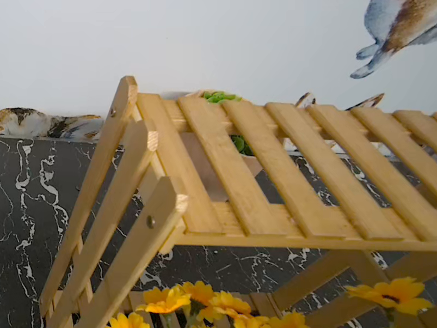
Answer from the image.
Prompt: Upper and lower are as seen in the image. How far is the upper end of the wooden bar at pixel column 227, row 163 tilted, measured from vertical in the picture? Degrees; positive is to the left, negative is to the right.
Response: 29

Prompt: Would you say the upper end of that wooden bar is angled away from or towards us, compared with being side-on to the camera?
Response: away

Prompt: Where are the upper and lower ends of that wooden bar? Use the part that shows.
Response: column 188, row 93 and column 270, row 240

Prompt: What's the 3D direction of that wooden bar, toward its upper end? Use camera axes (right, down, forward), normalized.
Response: x=-0.37, y=-0.74, z=0.56

